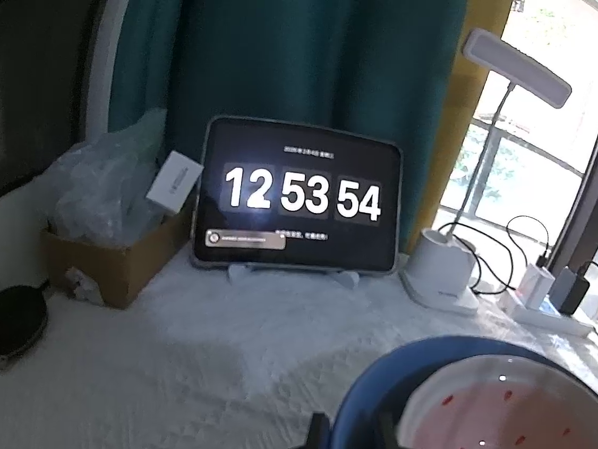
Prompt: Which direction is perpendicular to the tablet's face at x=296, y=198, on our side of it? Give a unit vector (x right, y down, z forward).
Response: [0.22, -0.13, -0.97]

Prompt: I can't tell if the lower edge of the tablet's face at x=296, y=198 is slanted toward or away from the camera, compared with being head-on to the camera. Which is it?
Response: Toward the camera

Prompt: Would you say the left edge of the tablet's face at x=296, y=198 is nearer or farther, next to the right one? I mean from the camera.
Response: Nearer

